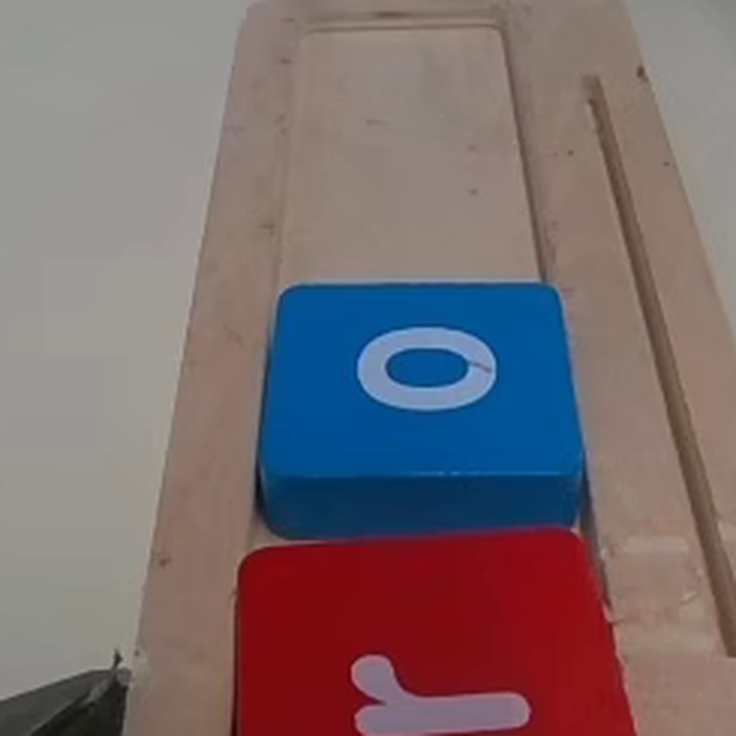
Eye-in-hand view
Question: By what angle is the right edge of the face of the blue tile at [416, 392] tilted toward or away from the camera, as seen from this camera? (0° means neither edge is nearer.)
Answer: 1° toward

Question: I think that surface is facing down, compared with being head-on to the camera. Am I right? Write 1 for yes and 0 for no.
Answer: 0

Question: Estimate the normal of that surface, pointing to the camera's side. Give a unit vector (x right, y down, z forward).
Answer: x=-0.04, y=-0.78, z=-0.62

